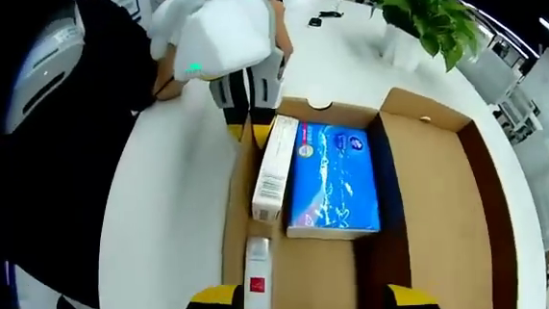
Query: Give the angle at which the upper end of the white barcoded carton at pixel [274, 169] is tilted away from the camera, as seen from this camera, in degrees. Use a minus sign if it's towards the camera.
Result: 33
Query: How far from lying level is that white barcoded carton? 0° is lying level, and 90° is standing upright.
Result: 0 degrees
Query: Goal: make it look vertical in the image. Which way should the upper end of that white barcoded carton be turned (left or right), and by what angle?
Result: turn it 14 degrees left
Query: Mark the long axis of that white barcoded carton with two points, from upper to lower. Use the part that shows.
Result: [289, 117] and [262, 222]
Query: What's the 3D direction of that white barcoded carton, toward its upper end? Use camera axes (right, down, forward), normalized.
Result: (0.22, -0.79, 0.57)
